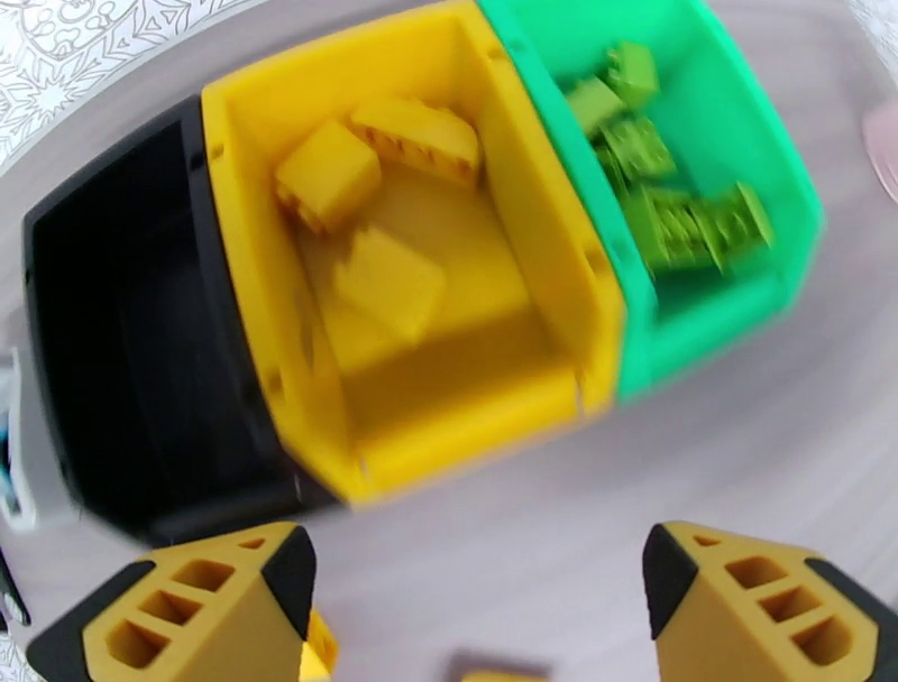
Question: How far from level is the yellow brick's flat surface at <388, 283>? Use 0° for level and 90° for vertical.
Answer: 4°

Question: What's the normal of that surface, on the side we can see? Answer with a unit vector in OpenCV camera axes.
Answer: (0.02, -0.02, -1.00)

